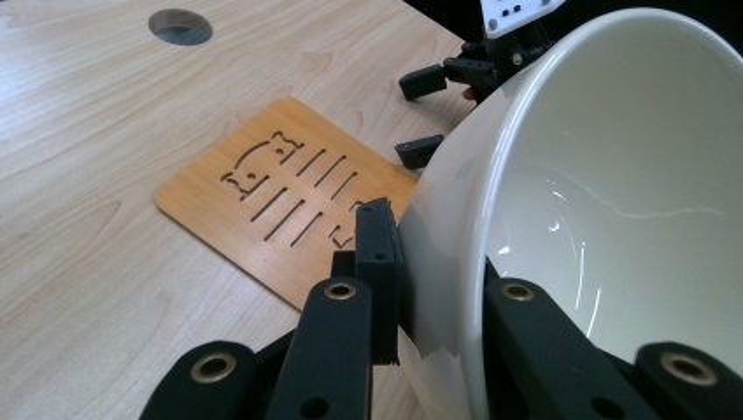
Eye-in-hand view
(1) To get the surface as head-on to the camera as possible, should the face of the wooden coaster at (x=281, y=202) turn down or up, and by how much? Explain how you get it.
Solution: Normal (right, down, forward): [0.31, -0.52, -0.79]
Result: Turn it down by 33°
